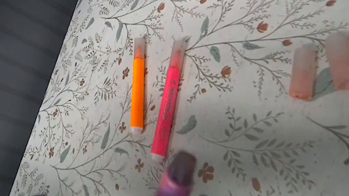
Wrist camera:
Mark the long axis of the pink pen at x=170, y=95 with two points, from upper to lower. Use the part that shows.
x=182, y=36 and x=157, y=157
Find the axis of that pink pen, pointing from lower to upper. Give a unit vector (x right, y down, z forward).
x=0.21, y=-0.95, z=0.25
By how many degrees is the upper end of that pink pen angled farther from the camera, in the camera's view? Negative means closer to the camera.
15
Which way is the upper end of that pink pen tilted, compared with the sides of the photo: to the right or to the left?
Right
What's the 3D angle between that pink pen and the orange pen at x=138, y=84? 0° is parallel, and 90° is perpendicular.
18°
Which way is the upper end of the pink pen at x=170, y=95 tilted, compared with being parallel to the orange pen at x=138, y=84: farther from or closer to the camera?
Closer
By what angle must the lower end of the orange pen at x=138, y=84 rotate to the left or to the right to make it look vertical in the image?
Turn it 3° right
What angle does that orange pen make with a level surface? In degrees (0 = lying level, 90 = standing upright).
1°
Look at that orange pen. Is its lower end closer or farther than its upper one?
Closer
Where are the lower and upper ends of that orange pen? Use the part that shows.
x=136, y=132 and x=140, y=37
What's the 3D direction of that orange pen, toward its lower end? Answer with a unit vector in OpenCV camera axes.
x=0.02, y=0.89, z=-0.46
